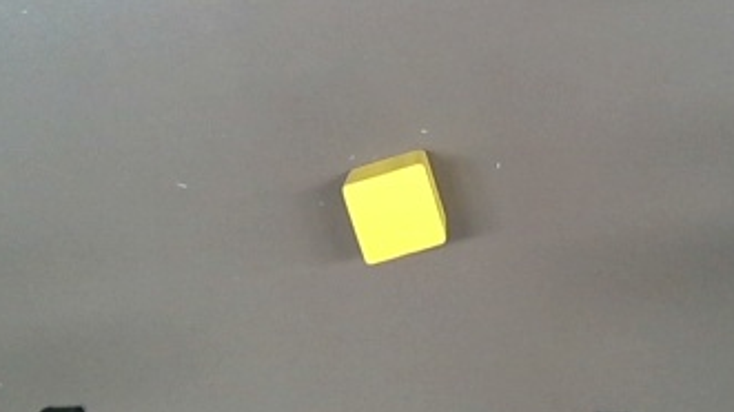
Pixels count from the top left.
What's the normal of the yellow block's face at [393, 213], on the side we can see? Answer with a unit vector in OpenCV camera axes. [-0.08, 0.22, -0.97]
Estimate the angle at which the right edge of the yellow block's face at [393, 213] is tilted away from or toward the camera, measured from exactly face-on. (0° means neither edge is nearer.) toward by 3 degrees
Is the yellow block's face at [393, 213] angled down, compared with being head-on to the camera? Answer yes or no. yes
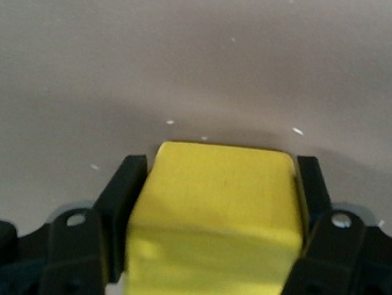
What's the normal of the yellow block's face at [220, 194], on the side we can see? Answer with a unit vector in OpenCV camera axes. [0.08, -0.87, -0.49]
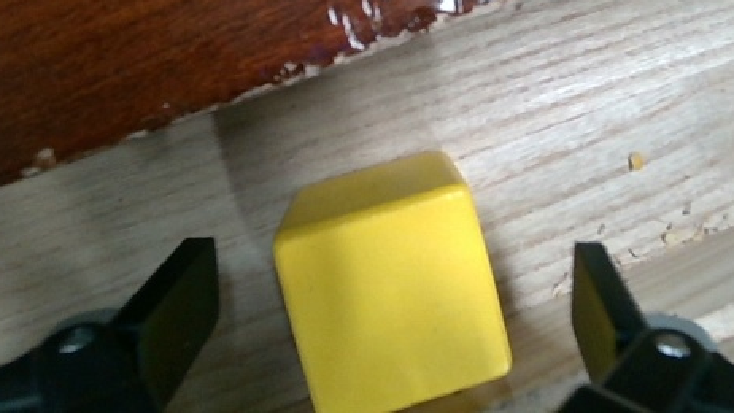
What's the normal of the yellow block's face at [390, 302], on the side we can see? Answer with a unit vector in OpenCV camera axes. [-0.02, 0.23, -0.97]
